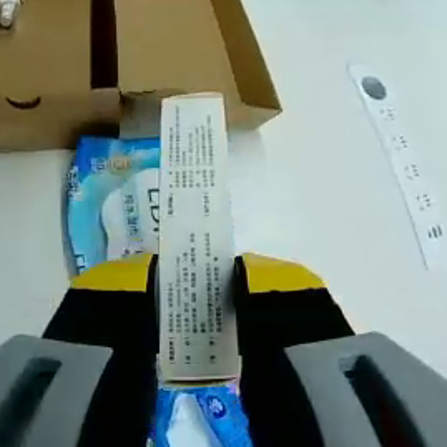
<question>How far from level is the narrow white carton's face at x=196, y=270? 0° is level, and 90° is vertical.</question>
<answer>10°</answer>
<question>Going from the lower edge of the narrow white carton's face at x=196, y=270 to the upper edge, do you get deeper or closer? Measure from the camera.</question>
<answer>deeper</answer>
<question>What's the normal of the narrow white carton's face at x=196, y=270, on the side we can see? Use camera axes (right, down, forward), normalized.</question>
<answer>x=0.06, y=-0.30, z=-0.95</answer>
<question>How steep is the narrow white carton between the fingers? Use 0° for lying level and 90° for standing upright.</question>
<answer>3°</answer>
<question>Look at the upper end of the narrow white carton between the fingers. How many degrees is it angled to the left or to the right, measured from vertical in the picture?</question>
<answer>1° left</answer>
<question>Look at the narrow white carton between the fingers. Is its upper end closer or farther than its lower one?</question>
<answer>farther</answer>
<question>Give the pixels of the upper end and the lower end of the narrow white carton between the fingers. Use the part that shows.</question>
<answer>x=191, y=95 and x=198, y=383</answer>
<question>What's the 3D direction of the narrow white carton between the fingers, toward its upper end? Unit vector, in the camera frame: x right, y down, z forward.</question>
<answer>x=-0.06, y=-0.95, z=0.30</answer>
